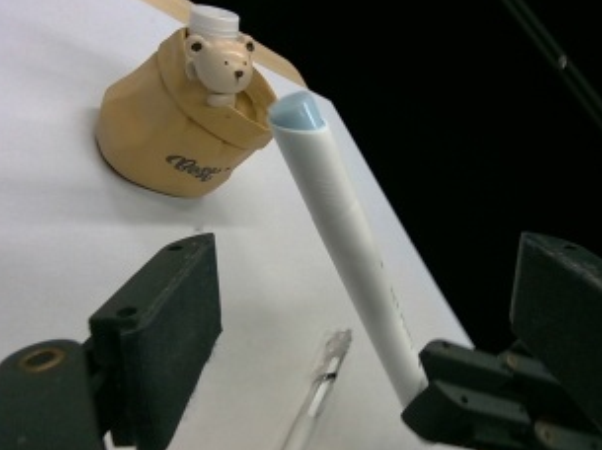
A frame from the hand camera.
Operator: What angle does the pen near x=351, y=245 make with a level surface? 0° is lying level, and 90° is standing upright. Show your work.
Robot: Ends: upper x=287, y=94; lower x=416, y=401
Axis, lower to upper (right, down, forward): [-0.37, -0.77, -0.52]
Up: [0.71, -0.52, -0.47]
Result: 23 deg
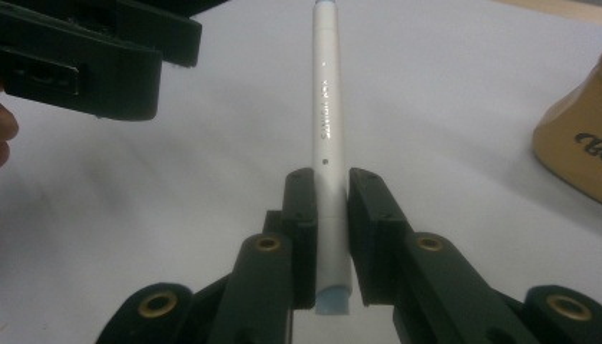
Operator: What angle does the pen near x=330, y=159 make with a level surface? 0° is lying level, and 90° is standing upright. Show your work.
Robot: Ends: upper x=323, y=0; lower x=336, y=314
Axis, lower to upper (right, down, forward): [0.00, -0.90, 0.44]
Up: [-0.09, -0.64, -0.76]
Result: 14 deg
